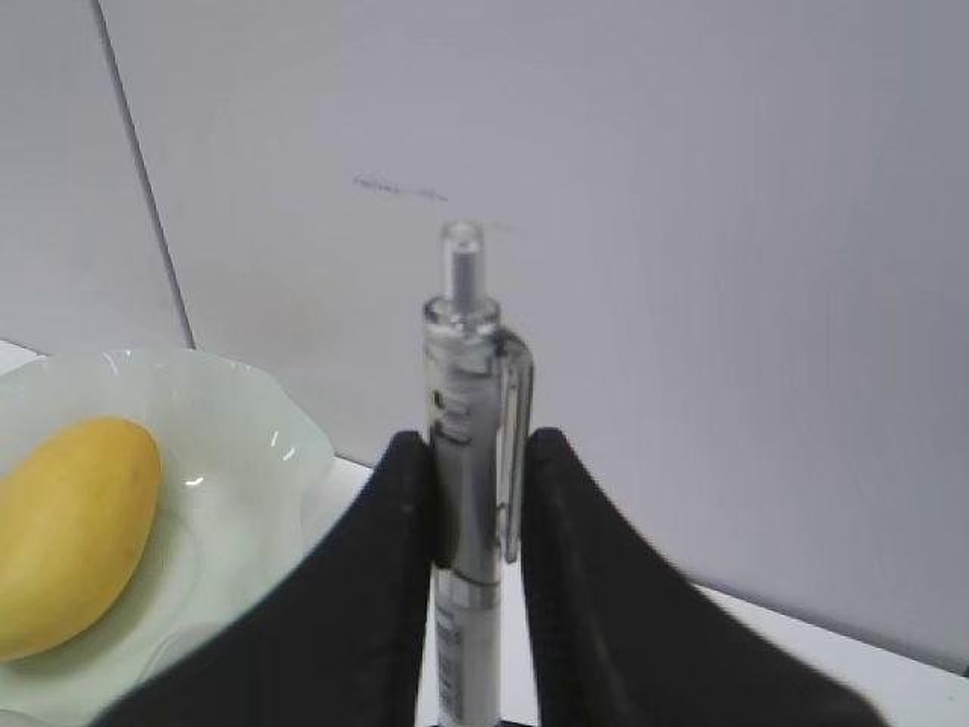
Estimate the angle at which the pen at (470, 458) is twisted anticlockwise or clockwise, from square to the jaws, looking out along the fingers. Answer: anticlockwise by 1 degree
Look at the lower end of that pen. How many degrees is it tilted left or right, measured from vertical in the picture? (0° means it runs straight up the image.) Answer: right by 1 degree
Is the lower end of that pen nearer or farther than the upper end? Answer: farther
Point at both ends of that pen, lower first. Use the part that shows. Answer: (476, 726) and (464, 221)
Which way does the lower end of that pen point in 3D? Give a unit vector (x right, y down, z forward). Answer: [0.01, 0.91, 0.42]
